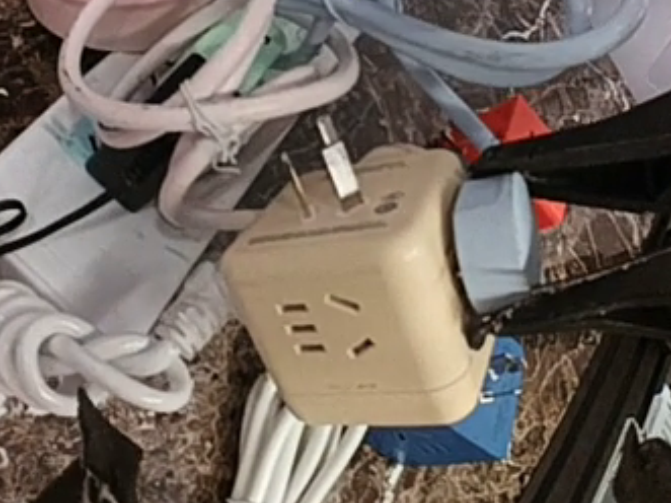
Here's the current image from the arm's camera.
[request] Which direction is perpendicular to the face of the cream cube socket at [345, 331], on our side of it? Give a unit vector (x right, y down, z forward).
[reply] x=-0.40, y=0.49, z=-0.78
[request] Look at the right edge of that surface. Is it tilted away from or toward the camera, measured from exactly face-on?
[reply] toward the camera
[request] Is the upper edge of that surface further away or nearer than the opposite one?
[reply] nearer
